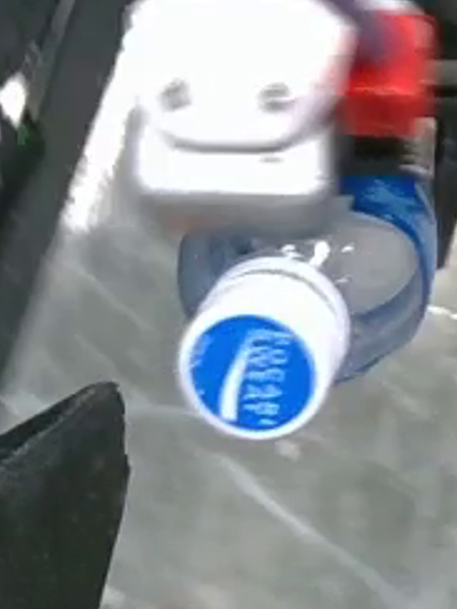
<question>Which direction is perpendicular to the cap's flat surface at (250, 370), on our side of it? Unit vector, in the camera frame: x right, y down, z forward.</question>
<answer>x=-0.21, y=0.22, z=-0.95</answer>
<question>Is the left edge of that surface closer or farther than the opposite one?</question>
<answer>farther</answer>
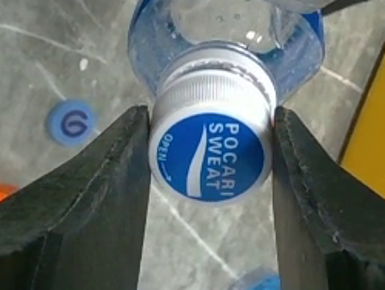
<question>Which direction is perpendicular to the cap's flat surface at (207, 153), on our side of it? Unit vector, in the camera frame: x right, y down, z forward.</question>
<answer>x=-0.04, y=0.48, z=-0.87</answer>
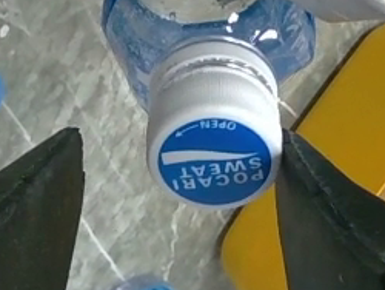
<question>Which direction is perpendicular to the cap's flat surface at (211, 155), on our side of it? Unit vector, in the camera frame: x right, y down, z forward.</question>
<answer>x=0.00, y=0.59, z=-0.81</answer>
